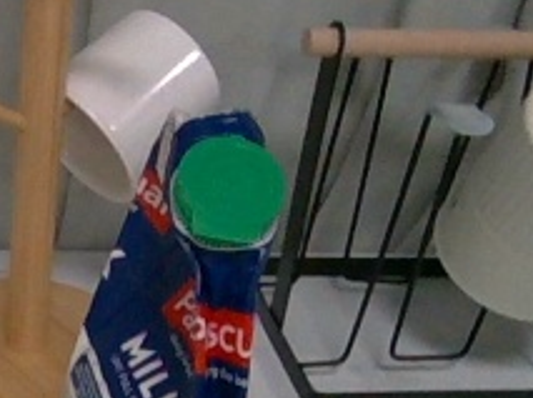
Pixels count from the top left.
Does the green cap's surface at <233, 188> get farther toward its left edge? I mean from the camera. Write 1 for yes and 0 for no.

0

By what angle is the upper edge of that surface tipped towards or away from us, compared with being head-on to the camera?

Away from us by 32°

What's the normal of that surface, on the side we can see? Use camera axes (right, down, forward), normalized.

[0.16, -0.52, -0.84]

